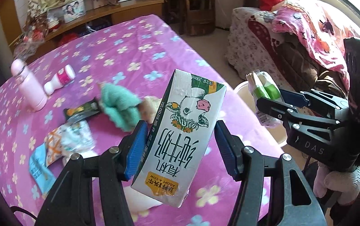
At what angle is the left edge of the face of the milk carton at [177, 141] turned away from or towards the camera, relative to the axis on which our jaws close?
7° away from the camera.
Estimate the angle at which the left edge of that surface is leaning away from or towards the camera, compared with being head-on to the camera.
7° away from the camera.
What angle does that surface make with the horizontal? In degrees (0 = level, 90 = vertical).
28°.
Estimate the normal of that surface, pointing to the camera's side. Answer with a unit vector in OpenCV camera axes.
x=-0.11, y=-0.10, z=-0.99
